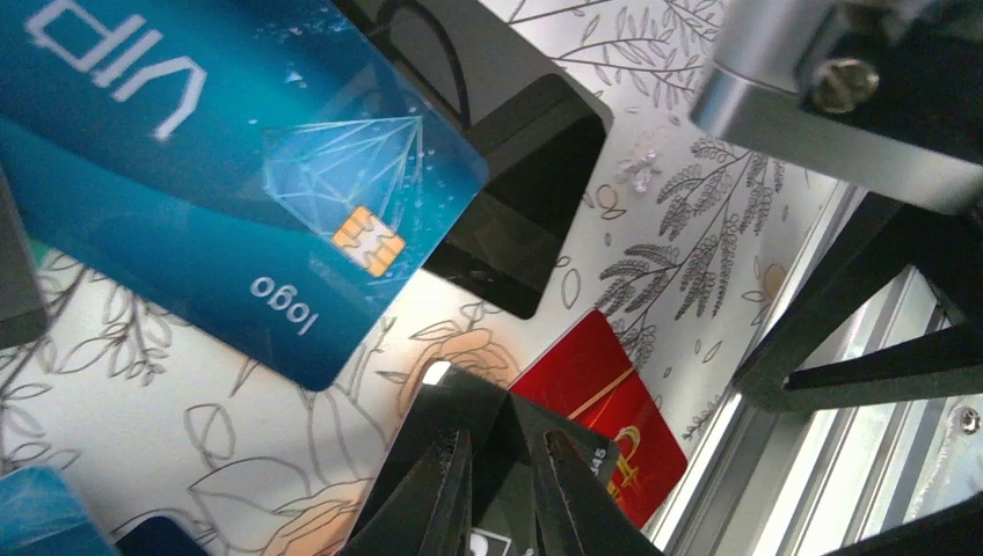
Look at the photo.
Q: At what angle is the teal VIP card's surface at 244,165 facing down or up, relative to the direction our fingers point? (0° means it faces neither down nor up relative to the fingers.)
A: 23 degrees up
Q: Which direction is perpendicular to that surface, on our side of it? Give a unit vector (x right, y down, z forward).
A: x=0.47, y=0.02, z=-0.88
